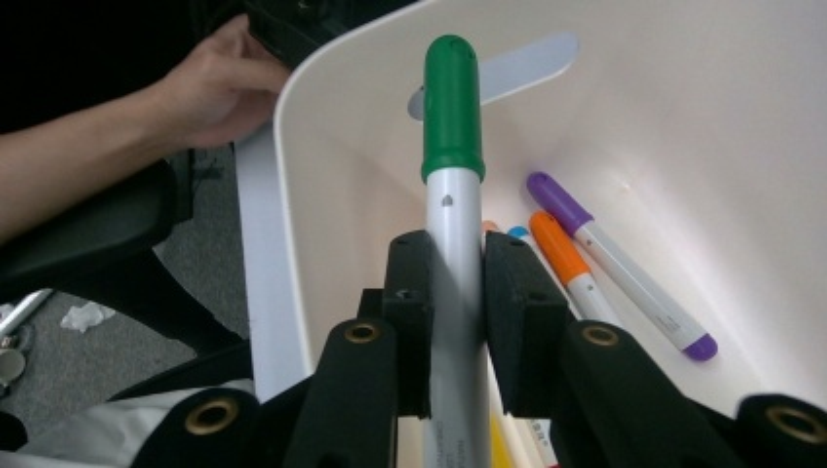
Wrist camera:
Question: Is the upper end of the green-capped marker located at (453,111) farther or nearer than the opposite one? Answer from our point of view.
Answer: farther

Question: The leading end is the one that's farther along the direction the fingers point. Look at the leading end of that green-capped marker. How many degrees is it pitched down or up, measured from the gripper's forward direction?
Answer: up by 53°

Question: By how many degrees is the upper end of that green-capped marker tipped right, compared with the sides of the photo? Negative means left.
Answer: -1

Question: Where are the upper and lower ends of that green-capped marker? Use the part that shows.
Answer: (452,35) and (453,180)

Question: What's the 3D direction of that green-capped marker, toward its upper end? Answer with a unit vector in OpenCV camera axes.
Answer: (0.02, -0.94, 0.33)

